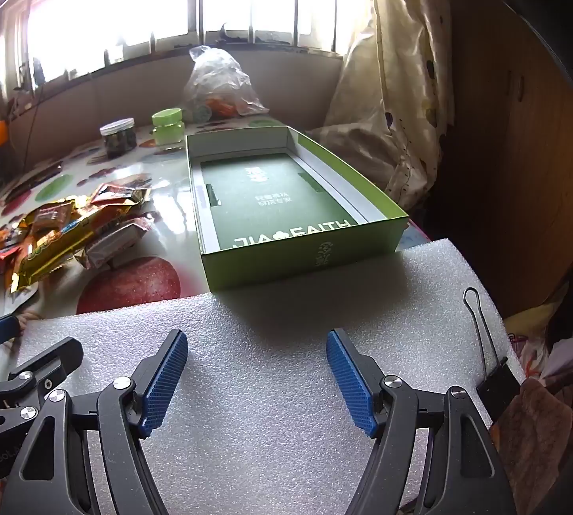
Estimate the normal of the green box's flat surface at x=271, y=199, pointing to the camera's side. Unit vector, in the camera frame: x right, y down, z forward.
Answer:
x=0.07, y=-0.71, z=-0.70
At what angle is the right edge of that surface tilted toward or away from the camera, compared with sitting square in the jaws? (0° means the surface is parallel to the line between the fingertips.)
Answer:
Toward by 1°.
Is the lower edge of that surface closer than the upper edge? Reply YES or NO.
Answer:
YES
